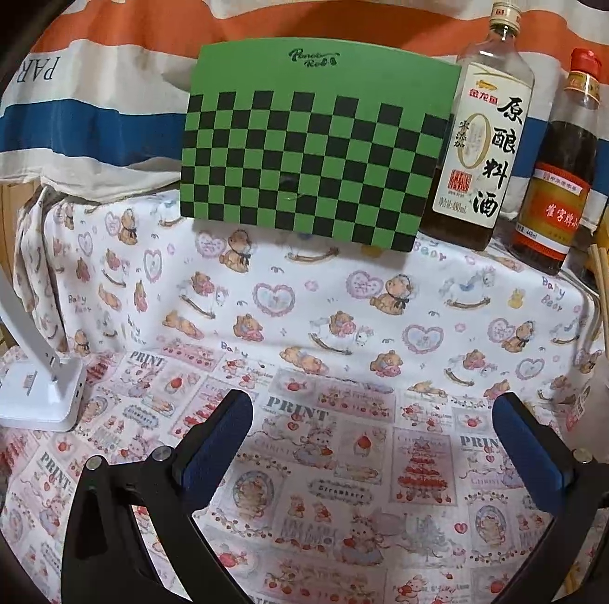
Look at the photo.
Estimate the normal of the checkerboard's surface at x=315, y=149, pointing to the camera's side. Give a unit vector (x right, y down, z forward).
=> x=-0.21, y=0.52, z=-0.83
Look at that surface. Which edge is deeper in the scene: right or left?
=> the left edge
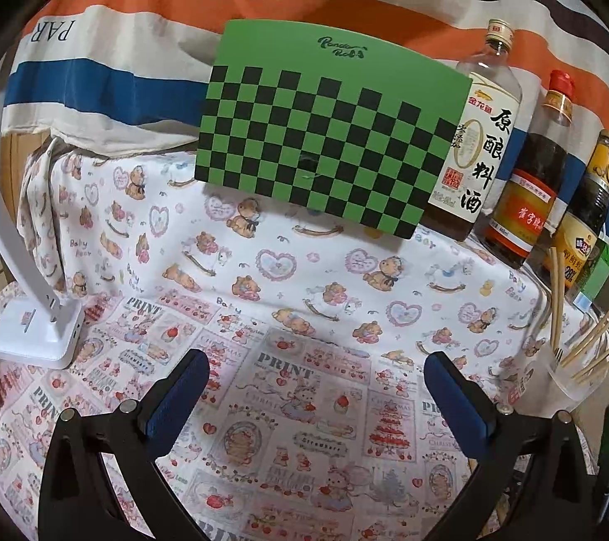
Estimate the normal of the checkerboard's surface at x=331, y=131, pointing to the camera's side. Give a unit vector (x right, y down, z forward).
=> x=-0.17, y=0.53, z=-0.83
